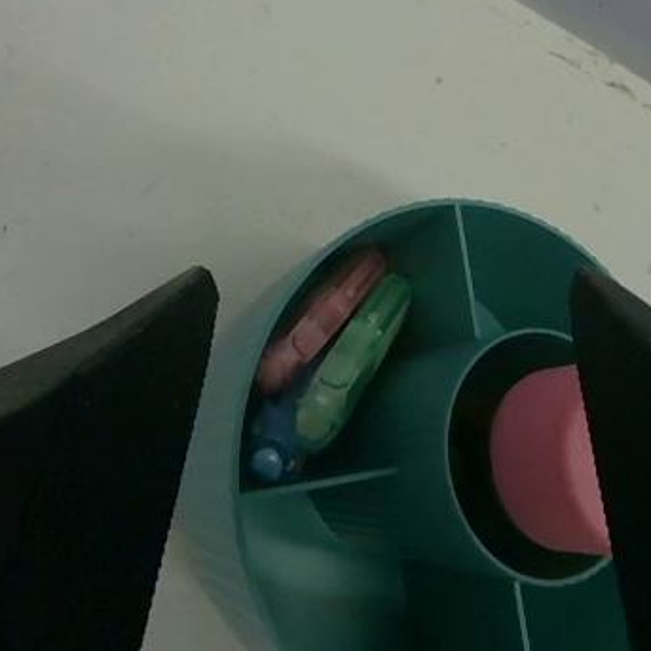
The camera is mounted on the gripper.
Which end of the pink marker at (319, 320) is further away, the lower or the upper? upper
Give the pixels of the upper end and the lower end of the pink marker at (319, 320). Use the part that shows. (380, 252) and (256, 391)
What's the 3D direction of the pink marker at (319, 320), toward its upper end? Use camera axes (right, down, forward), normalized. x=0.56, y=-0.64, z=0.52
